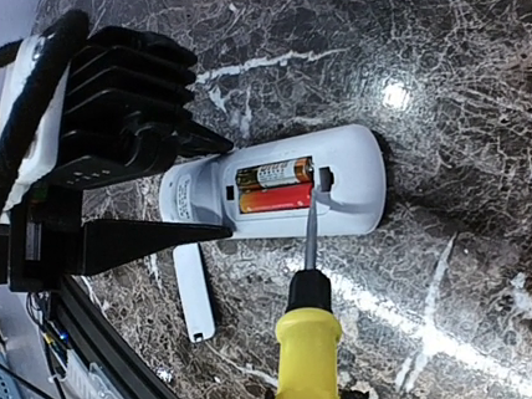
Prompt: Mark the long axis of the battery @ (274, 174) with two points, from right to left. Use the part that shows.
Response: (312, 168) and (235, 180)

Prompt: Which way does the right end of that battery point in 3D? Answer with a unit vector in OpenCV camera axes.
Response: [0.73, -0.08, -0.68]

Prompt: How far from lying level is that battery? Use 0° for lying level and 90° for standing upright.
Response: 1 degree.

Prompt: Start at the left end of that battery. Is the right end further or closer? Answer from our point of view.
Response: Closer.

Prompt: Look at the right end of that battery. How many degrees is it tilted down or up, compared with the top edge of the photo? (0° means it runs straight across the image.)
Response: Up by 9 degrees.

